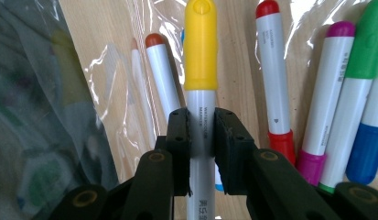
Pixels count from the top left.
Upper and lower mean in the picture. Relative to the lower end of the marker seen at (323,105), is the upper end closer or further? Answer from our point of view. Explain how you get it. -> Ends: upper (342,21); lower (305,182)
Axis, lower to upper (right, down, forward): (0.05, -0.96, -0.26)
Result: Closer
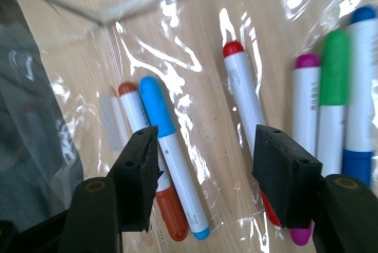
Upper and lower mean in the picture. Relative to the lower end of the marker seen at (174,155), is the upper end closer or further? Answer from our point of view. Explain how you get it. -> Ends: upper (146,77); lower (204,239)
Axis, lower to upper (right, down, forward): (-0.33, -0.94, -0.09)
Result: Closer
